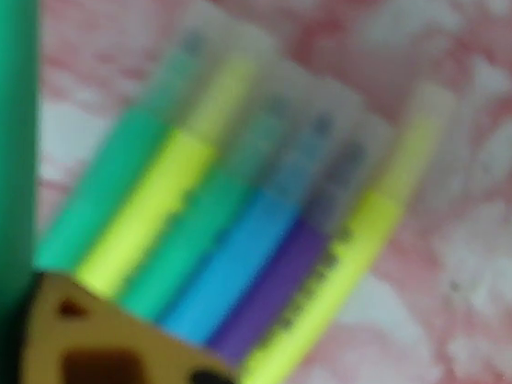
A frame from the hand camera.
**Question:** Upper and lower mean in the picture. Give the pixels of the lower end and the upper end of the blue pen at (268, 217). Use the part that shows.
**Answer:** (178, 338) and (346, 87)

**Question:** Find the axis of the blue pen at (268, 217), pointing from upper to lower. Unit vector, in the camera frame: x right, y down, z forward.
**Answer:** (-0.55, 0.84, 0.01)

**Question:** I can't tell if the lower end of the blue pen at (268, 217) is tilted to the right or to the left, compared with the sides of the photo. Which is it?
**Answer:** to the left

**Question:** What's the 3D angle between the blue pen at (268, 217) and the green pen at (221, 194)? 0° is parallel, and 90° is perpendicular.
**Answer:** 1°

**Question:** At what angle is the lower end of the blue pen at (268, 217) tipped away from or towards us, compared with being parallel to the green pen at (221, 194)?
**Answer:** 0°

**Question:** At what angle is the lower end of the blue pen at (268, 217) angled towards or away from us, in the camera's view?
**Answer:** 2° away from us

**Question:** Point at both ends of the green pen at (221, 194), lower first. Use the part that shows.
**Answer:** (132, 313) and (301, 68)

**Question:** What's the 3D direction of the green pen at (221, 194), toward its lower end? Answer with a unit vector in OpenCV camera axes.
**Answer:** (-0.56, 0.83, 0.01)

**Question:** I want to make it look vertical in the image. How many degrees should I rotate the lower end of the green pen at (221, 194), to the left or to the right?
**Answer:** turn it 35° to the right

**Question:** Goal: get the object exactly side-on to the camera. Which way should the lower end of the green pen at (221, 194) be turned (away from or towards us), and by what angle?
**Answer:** turn it 3° towards us

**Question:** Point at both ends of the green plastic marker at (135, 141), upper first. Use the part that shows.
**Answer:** (217, 7) and (45, 271)

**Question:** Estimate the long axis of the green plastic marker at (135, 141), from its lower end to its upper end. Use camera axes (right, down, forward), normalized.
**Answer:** (0.54, -0.84, 0.00)

